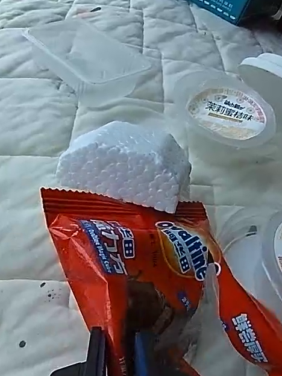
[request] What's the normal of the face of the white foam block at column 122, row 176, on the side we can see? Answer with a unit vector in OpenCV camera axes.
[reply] [-0.04, 0.11, -0.99]
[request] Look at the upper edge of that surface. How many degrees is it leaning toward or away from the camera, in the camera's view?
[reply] toward the camera by 5 degrees
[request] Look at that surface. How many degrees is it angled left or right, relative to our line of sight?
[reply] left by 5 degrees
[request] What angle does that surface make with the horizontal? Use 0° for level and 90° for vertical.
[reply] 47 degrees
